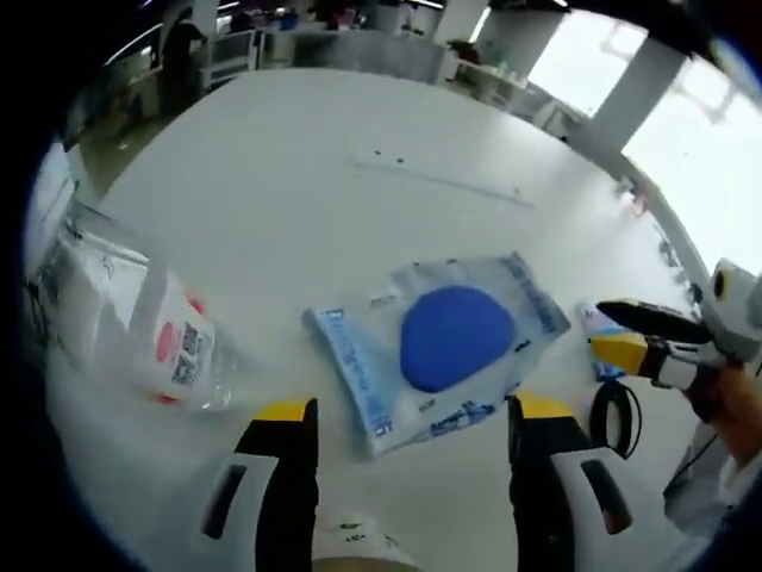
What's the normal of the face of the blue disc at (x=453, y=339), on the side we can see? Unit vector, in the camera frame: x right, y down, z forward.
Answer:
(0.18, -0.46, -0.87)
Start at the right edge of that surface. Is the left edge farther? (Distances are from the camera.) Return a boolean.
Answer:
false
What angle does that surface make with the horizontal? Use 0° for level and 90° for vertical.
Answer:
2°
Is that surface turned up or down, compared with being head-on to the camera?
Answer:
up
